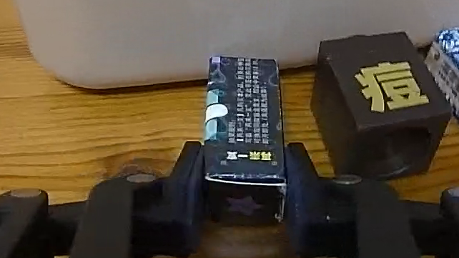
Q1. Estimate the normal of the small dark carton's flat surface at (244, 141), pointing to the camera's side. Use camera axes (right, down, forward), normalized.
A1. [0.02, -0.74, -0.68]

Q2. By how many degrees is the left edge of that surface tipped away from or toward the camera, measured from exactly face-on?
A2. 3 deg toward the camera

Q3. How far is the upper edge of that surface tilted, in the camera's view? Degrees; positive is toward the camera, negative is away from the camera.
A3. -46

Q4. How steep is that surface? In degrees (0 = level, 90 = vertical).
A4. 7 deg

